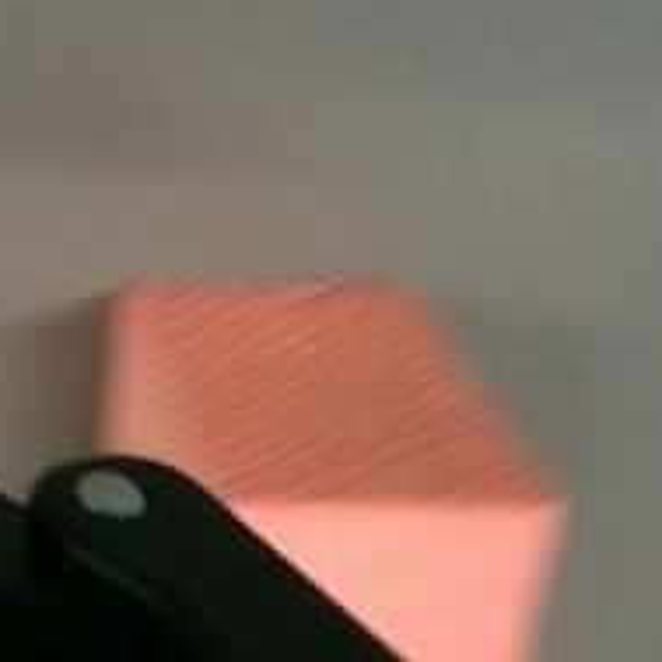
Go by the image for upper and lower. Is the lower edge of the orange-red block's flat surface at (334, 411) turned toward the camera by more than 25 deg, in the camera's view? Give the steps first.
Normal (right, down, forward): (0.20, -0.74, -0.64)
Result: yep
